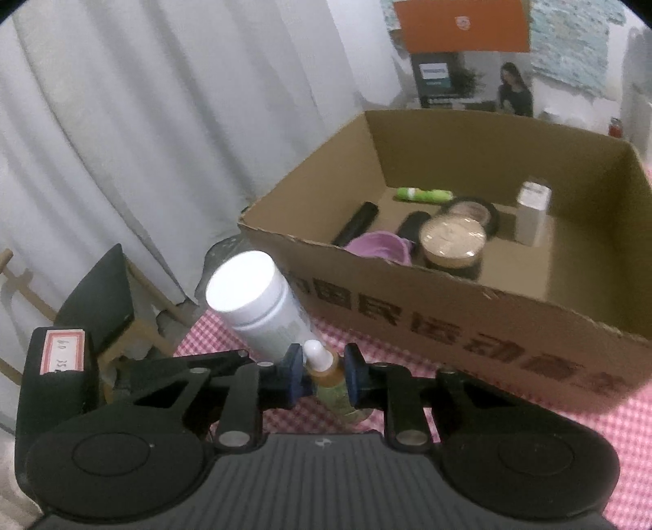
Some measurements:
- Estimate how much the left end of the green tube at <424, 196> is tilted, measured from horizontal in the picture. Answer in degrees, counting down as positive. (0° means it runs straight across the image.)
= -4
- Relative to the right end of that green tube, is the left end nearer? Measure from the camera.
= No
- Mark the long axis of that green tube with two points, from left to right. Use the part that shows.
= <393, 194> and <454, 198>
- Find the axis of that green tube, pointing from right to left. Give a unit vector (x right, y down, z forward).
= (-0.84, -0.14, 0.52)
